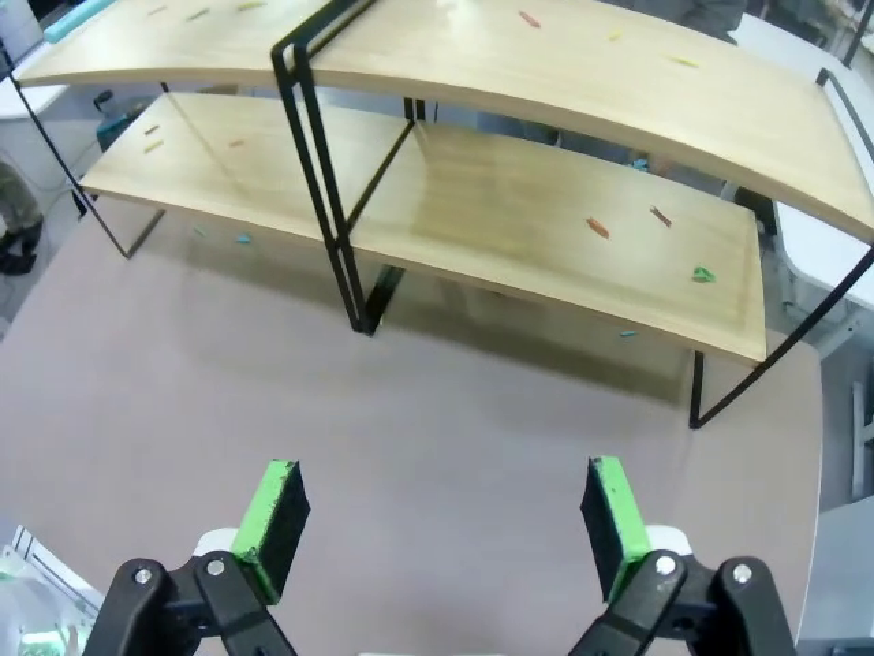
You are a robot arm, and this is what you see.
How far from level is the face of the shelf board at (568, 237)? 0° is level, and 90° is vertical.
1°.
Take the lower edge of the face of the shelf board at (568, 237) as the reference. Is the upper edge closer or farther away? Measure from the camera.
Farther away.
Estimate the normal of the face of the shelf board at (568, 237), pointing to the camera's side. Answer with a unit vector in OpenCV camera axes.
[-0.02, -0.51, -0.86]
